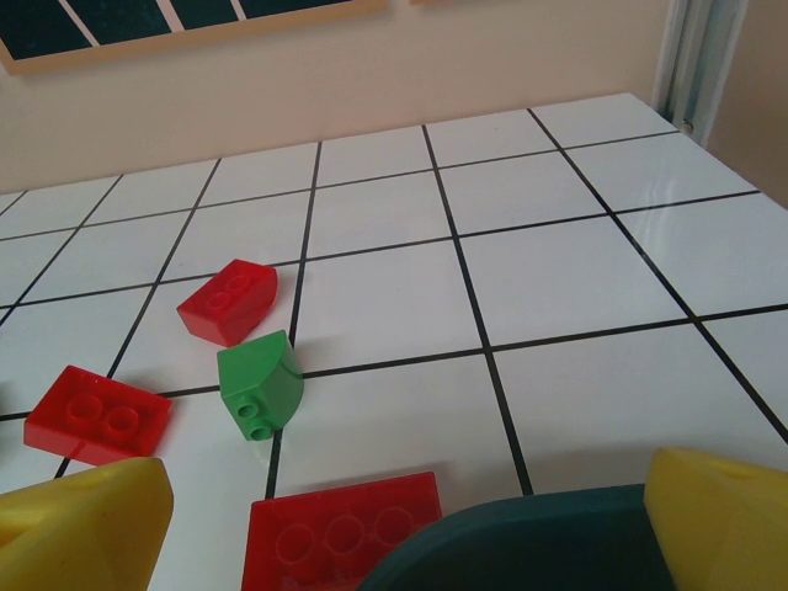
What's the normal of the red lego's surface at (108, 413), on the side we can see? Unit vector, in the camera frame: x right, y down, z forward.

[0.46, -0.66, -0.60]

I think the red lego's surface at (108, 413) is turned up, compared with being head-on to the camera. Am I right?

yes

